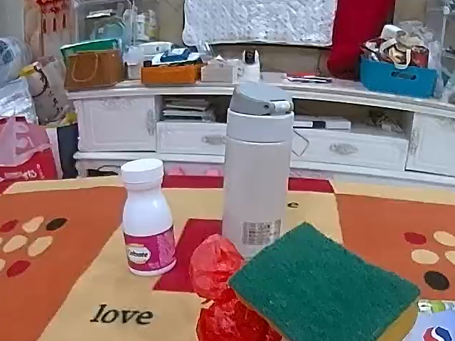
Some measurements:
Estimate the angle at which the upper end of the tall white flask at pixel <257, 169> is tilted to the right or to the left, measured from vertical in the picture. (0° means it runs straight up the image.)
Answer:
to the right by 5°
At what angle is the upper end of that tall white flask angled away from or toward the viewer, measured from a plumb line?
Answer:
away from the viewer by 1°
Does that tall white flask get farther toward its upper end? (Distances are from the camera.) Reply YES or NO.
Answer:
NO
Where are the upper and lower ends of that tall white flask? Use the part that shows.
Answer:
<265, 82> and <249, 257>
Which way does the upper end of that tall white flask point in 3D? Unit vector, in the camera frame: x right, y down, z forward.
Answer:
(0.05, -0.95, -0.32)
